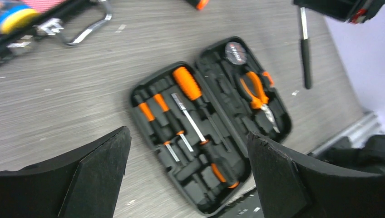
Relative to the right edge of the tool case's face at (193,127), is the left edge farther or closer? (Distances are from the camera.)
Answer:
Closer
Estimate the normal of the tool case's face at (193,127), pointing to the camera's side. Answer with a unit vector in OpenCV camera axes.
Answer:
(0.41, -0.19, -0.89)
